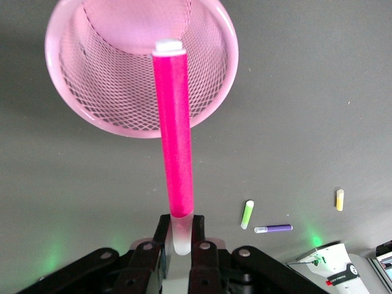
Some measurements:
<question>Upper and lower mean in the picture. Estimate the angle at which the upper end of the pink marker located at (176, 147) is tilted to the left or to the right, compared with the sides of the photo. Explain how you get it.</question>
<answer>Ends: upper (167, 38); lower (185, 254)
Result: to the left by 5 deg</answer>
